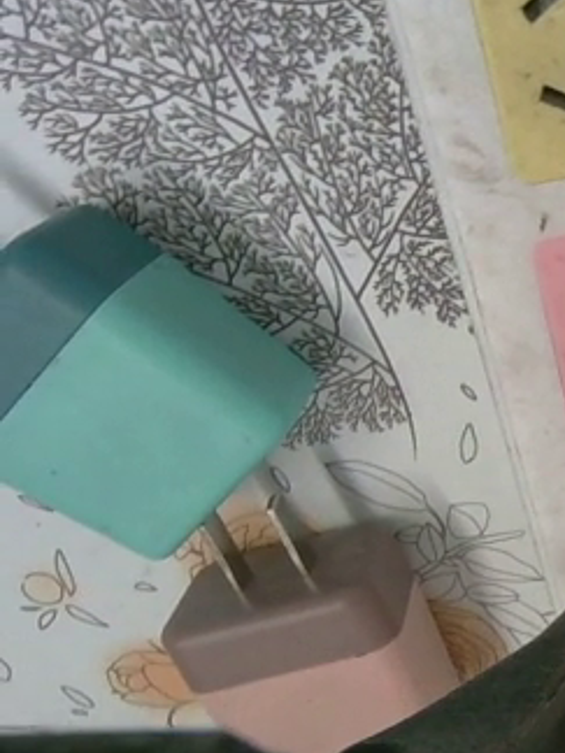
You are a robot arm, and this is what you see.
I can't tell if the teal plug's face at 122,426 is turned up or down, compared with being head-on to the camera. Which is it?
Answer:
Down.
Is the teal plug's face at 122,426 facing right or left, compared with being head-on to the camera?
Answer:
Left.
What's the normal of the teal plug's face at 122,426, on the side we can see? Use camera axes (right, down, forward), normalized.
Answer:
[-0.20, 0.42, -0.89]
